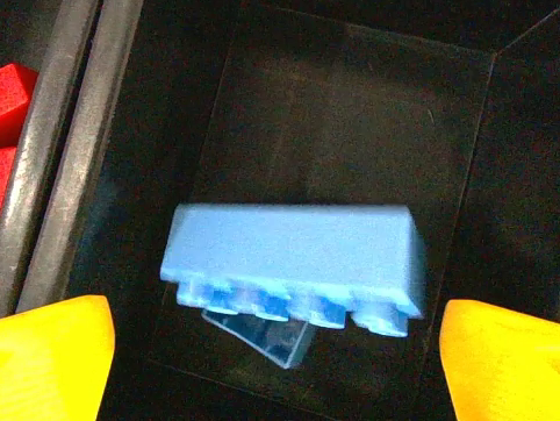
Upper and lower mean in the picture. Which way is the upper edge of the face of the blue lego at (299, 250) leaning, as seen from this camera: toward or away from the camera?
away

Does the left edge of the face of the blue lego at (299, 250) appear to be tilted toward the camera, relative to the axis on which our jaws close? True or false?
false

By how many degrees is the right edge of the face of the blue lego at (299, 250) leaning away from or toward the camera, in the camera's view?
toward by 17 degrees

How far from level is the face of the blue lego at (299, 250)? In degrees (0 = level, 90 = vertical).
28 degrees

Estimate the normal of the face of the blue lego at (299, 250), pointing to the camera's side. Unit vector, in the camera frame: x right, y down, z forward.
(-0.32, -0.36, -0.88)

